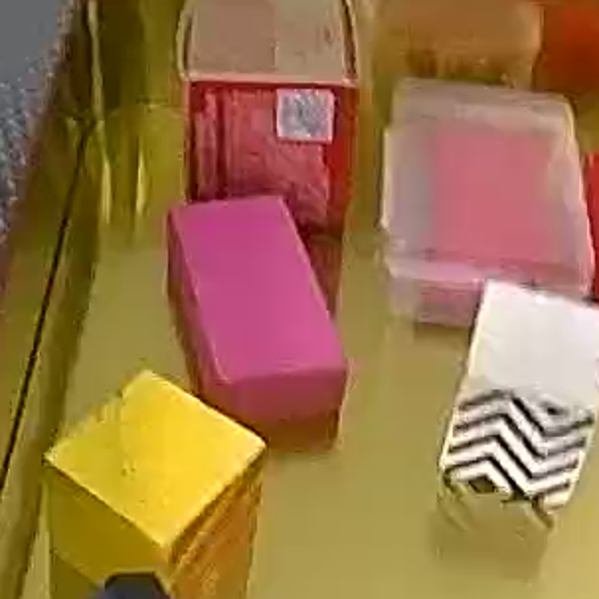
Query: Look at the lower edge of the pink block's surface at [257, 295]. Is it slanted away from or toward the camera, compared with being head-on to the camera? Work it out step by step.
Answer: Normal (right, down, forward): (0.11, -0.69, -0.71)
Result: Toward.
